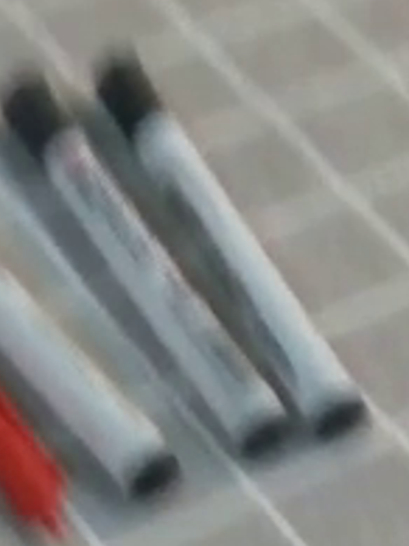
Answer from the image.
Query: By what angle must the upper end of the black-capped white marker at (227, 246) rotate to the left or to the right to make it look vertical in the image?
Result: turn it 32° to the right
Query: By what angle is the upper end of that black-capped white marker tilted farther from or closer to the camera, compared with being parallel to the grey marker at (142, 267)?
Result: 1° farther from the camera
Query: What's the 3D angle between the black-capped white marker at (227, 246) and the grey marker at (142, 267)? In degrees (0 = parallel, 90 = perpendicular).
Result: 4°
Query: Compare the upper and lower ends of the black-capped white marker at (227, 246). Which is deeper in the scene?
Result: the upper end
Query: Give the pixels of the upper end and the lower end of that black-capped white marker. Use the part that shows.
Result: (109, 57) and (344, 434)
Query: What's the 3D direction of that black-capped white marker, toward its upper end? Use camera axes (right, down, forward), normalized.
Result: [-0.44, -0.72, 0.55]
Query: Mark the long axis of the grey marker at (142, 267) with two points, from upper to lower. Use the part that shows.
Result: (13, 82) and (270, 450)
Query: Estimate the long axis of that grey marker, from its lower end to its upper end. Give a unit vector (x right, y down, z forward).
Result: [-0.50, -0.69, 0.53]
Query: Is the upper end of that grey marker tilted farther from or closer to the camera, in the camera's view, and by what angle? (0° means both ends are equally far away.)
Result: 34° farther from the camera
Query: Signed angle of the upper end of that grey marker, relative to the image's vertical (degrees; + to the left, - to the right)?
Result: 35
